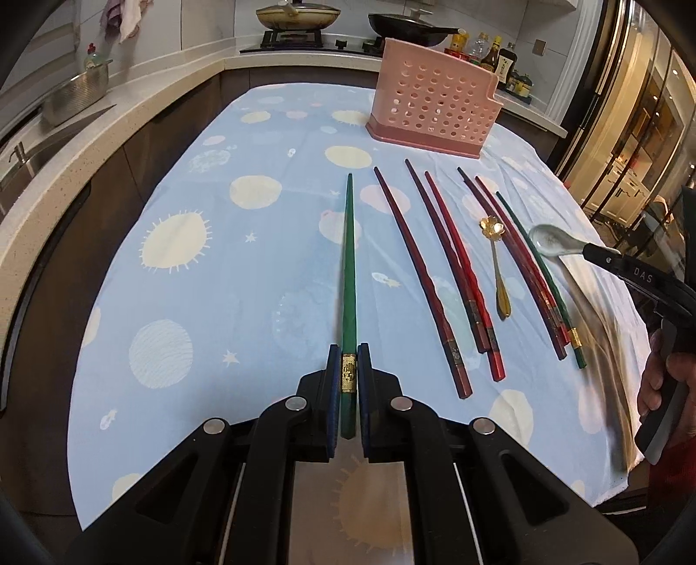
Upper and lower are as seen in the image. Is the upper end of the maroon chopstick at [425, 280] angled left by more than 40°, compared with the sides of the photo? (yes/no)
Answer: No.
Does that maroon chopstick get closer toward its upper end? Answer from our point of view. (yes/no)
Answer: No.
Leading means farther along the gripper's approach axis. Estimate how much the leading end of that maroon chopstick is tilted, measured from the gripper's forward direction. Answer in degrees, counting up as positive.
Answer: 41
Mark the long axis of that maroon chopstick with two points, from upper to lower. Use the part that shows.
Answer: [374, 167] and [466, 397]
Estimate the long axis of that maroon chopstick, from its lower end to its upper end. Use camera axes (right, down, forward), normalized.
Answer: (-0.18, -0.82, 0.55)
